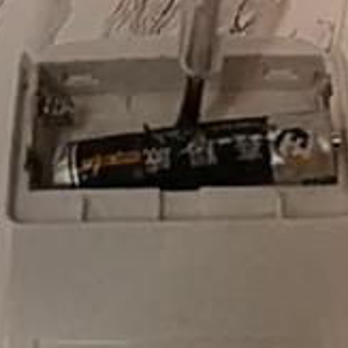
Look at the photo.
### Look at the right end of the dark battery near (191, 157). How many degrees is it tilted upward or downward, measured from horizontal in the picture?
5 degrees up

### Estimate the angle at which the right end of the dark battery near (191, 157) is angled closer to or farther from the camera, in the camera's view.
1 degree farther

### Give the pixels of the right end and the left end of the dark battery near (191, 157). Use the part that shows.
(336, 146) and (46, 170)

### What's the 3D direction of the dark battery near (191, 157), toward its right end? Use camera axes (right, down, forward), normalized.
(1.00, -0.08, -0.01)

